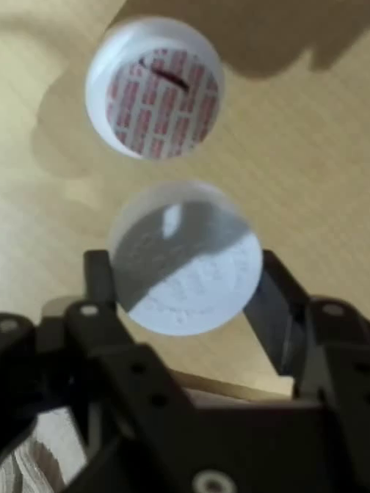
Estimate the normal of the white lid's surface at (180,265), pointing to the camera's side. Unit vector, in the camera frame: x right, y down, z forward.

(0.23, 0.33, -0.91)

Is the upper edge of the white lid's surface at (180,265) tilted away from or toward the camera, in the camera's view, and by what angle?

22 degrees toward

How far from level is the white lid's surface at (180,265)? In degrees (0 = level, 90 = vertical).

7 degrees

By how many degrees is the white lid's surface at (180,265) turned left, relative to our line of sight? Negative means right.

-14

